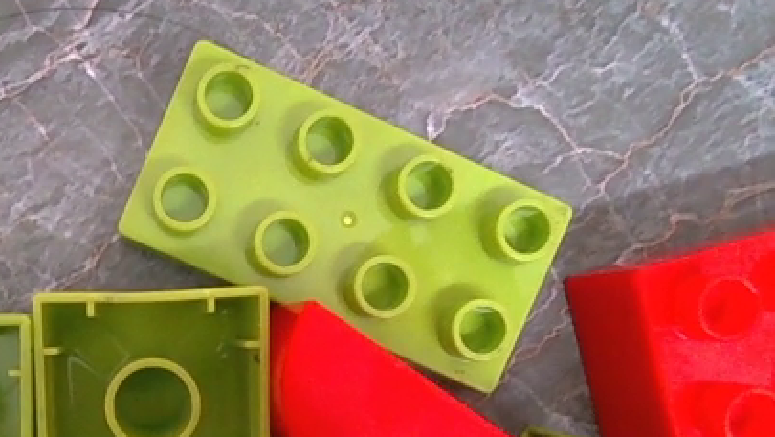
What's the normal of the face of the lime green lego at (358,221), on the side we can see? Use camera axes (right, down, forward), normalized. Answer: (0.30, -0.16, -0.94)
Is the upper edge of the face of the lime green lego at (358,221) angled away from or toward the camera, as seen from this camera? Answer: away from the camera
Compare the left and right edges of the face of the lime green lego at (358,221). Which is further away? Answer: the right edge
